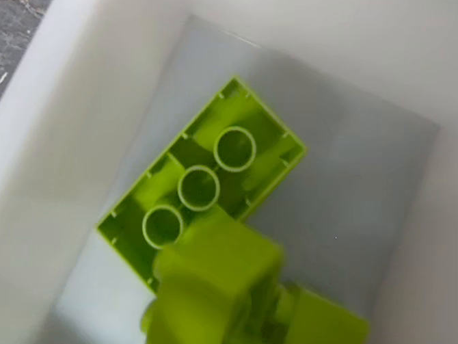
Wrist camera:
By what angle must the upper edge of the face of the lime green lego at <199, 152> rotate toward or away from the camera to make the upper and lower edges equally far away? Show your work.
Normal (right, down, forward): x=-0.02, y=-0.09, z=-1.00
Result: turn it toward the camera by 7 degrees
